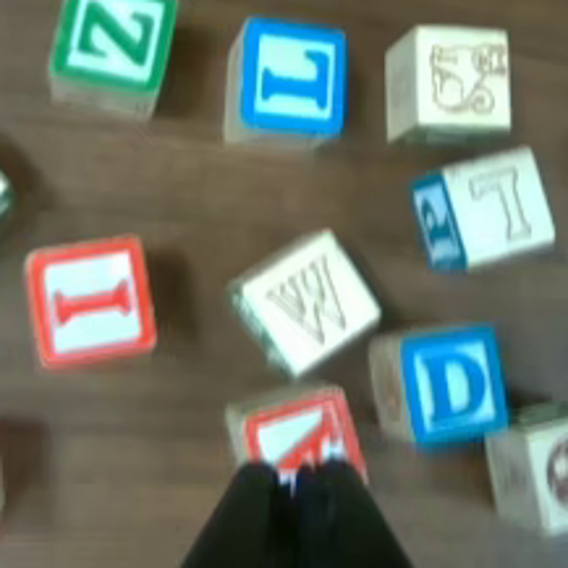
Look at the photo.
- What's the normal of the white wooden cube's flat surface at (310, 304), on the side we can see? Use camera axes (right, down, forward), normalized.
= [0.24, -0.01, -0.97]
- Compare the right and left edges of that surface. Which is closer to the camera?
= Left.
